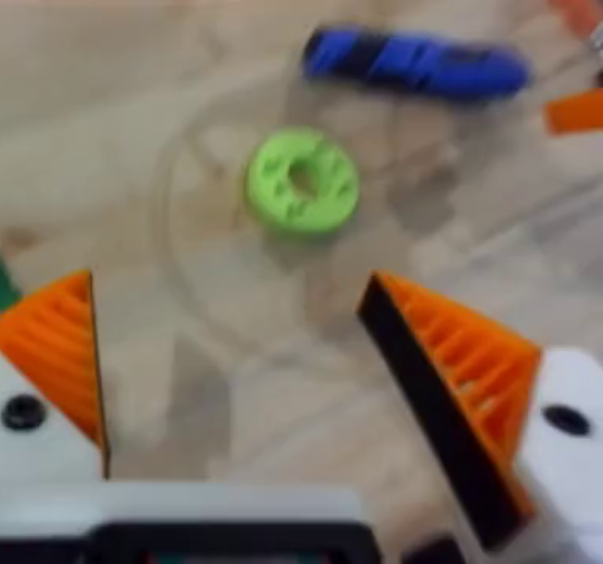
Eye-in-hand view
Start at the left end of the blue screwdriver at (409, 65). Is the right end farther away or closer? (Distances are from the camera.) farther away
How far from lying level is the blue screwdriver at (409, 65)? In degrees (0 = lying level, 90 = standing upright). 4 degrees
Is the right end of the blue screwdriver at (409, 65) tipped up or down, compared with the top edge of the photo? down
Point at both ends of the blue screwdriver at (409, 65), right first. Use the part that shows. (528, 83) and (304, 50)
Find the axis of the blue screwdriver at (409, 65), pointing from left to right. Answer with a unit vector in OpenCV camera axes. (0.90, 0.10, 0.43)
